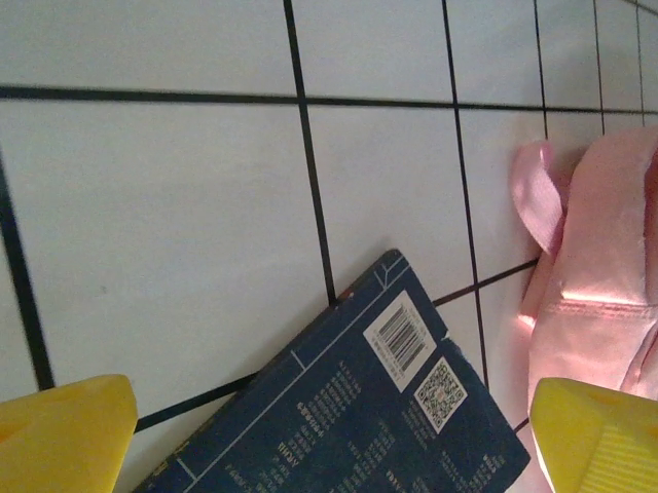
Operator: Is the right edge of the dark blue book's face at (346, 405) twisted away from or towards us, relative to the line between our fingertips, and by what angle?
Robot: 33 degrees away
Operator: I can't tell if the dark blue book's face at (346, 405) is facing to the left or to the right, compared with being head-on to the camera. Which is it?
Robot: Right
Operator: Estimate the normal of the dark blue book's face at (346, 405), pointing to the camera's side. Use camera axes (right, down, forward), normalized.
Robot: [0.54, -0.08, -0.84]
